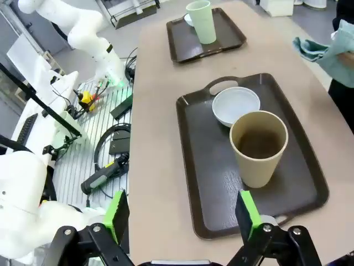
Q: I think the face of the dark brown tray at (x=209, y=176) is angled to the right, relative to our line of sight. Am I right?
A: no
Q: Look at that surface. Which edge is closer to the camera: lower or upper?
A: lower
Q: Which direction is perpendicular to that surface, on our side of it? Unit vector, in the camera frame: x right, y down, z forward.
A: [-0.31, -0.54, -0.78]
